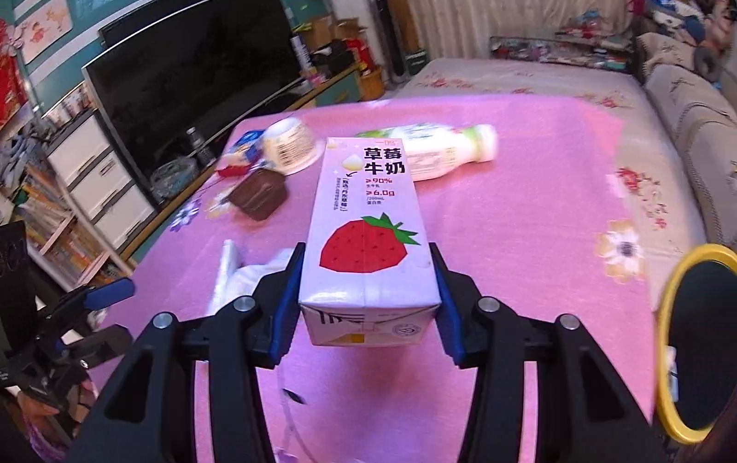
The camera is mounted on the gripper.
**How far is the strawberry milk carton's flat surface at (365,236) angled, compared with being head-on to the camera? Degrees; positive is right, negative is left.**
1

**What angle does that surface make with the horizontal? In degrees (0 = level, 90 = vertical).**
16 degrees

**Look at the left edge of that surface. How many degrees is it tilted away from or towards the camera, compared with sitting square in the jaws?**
0 degrees

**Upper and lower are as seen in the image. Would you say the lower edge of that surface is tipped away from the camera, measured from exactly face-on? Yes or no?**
No

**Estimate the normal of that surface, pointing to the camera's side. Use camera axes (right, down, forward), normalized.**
x=0.01, y=-0.69, z=-0.72

